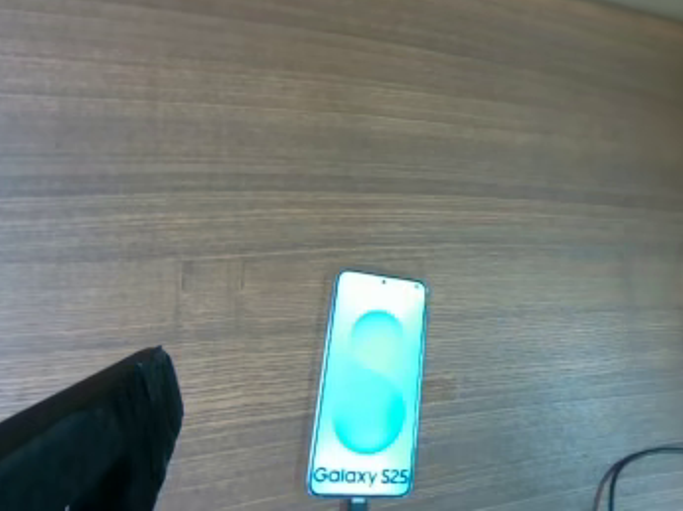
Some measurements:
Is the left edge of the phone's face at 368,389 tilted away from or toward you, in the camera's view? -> Toward
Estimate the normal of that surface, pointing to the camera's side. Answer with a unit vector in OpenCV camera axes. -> x=0.26, y=-0.22, z=-0.94
